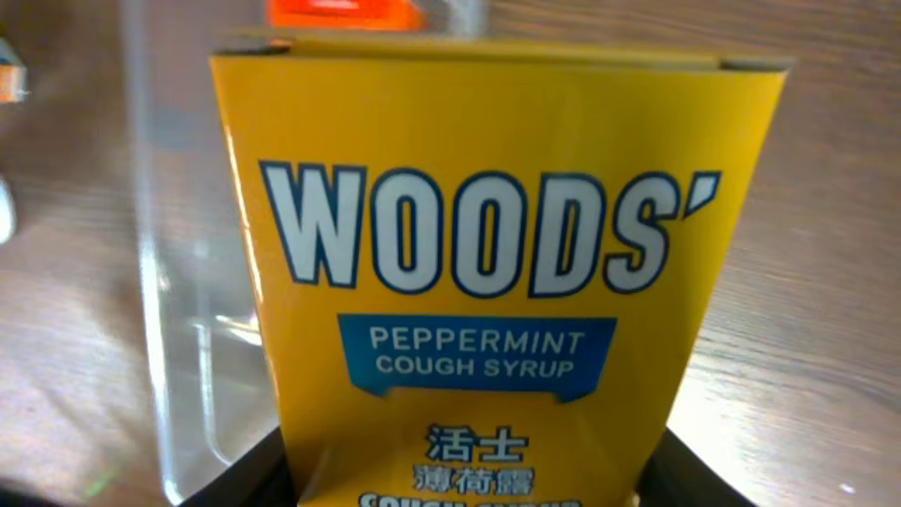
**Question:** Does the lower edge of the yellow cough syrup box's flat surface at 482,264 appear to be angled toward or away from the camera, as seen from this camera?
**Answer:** Away from the camera.

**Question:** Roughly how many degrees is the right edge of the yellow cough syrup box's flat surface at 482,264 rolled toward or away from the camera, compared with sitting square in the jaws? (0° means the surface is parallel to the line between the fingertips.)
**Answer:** Toward the camera by 1°.

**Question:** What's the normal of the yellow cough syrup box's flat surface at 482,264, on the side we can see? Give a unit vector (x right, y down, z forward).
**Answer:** [-0.02, 0.40, -0.92]

